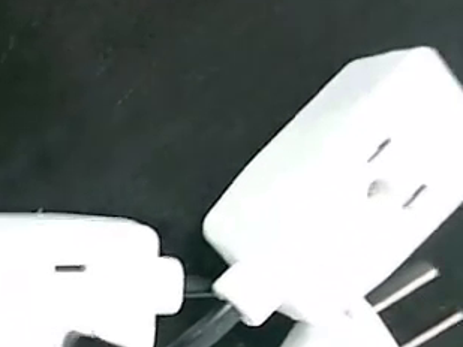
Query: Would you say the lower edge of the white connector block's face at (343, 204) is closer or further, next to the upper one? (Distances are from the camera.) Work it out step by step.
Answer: Normal (right, down, forward): x=0.35, y=0.15, z=-0.93
Result: Further.
